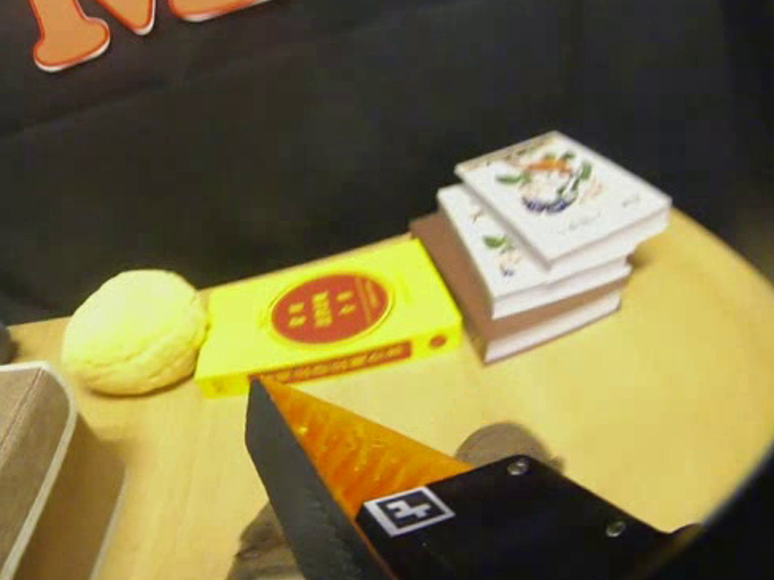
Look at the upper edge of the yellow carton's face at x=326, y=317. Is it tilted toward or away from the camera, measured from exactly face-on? away
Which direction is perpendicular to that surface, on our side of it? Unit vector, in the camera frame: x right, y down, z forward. x=-0.12, y=-0.76, z=-0.64
